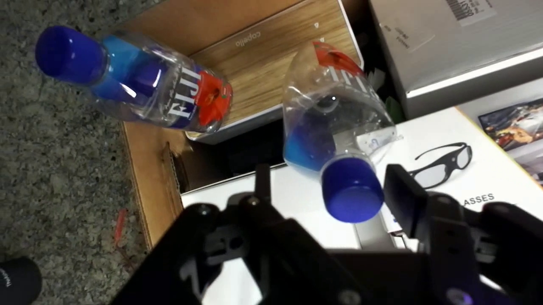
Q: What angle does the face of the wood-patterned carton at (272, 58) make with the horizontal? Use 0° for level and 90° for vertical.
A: 3°.
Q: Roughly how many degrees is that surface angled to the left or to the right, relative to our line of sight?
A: 15° to the left.
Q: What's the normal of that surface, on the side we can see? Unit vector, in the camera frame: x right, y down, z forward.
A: [-0.26, 0.00, -0.97]
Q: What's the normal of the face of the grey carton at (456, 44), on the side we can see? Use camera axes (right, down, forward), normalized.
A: [-0.45, -0.37, -0.81]
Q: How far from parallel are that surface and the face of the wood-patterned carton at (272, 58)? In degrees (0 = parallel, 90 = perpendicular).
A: 26°.
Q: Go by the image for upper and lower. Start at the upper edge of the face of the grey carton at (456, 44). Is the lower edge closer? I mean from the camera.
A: Yes.
